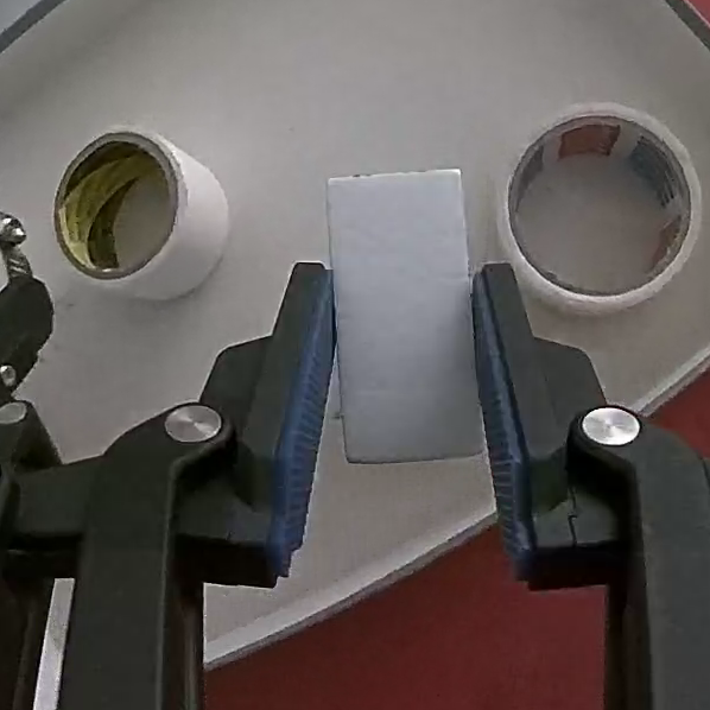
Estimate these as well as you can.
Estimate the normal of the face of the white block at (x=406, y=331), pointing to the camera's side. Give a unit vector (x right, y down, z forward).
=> (-0.07, 0.10, -0.99)
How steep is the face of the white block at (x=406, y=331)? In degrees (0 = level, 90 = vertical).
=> 11 degrees.
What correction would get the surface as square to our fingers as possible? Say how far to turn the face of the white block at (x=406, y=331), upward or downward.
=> Turn it 29 degrees down.
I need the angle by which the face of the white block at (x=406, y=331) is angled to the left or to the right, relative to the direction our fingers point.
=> 0 degrees.
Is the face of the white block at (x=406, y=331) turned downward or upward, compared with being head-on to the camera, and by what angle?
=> 4 degrees down.
